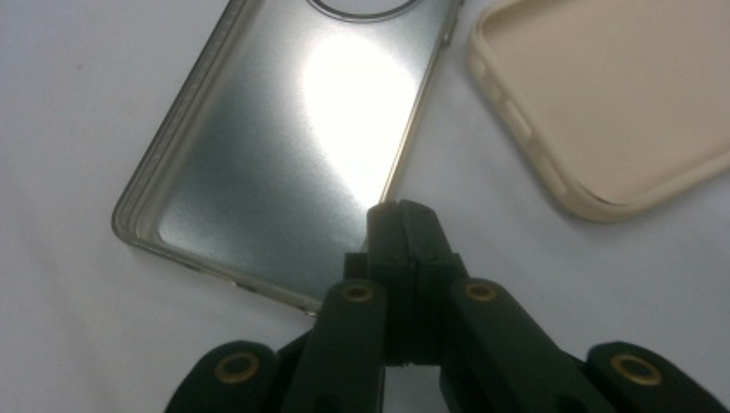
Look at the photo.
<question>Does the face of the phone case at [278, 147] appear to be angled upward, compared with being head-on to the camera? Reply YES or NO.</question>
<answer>YES</answer>
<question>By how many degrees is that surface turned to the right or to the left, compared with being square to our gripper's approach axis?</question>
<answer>left by 5°</answer>
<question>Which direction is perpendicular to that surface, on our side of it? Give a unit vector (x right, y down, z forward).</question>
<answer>(-0.07, -0.30, -0.95)</answer>
